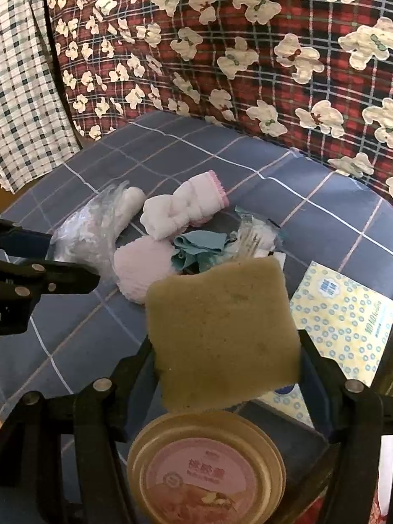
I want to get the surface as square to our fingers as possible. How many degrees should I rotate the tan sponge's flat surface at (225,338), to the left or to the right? turn it 1° right
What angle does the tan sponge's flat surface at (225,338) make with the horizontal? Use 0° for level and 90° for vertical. 14°
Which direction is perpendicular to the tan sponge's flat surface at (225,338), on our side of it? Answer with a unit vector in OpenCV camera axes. (-0.12, -0.33, -0.94)
